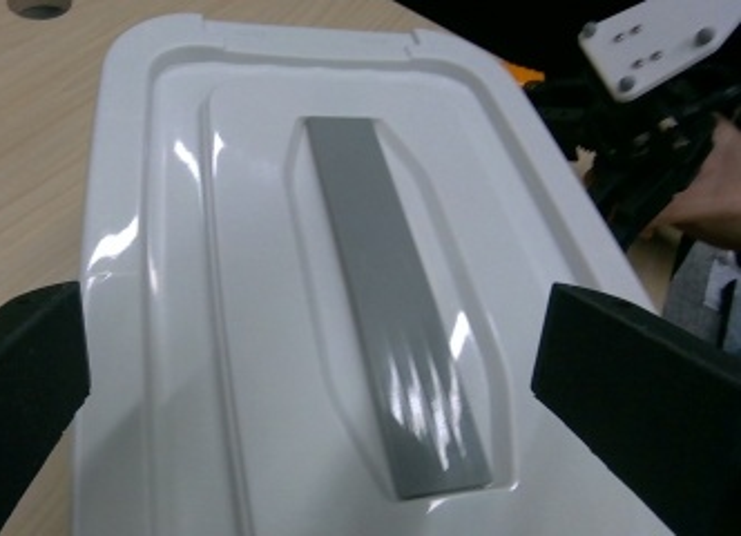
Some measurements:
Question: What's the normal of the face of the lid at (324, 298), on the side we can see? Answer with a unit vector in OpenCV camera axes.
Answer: (0.29, -0.49, -0.82)

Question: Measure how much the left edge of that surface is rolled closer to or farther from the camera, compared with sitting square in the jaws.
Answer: closer to the camera by 7°

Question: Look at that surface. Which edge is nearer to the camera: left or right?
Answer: the left edge

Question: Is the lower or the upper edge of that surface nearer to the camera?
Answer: the lower edge

